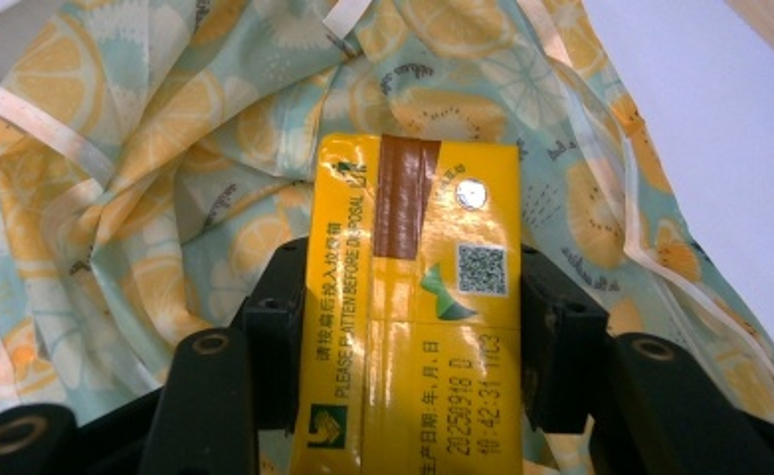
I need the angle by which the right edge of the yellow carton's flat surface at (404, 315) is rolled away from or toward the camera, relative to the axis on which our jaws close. 0 degrees
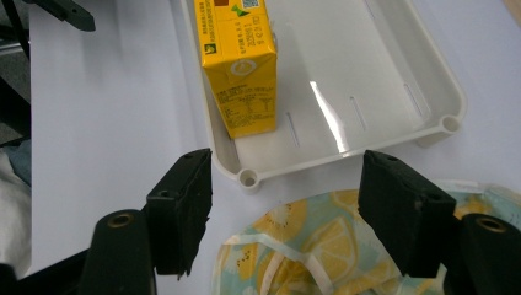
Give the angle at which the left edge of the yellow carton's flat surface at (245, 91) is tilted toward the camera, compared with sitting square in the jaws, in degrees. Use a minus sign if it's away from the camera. 11
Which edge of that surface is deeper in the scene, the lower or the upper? lower
